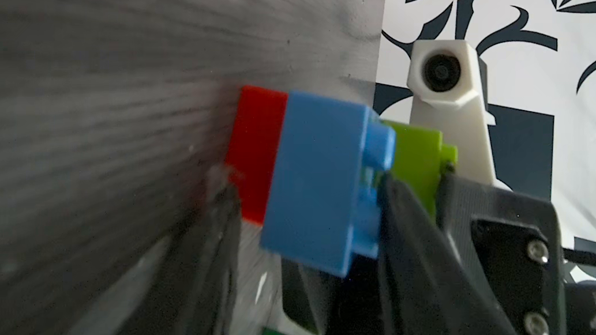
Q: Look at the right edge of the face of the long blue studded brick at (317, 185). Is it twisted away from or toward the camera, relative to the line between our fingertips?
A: toward
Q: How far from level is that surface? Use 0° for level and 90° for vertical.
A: 87 degrees
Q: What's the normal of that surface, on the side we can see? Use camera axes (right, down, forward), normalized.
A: [-0.17, -0.01, -0.99]
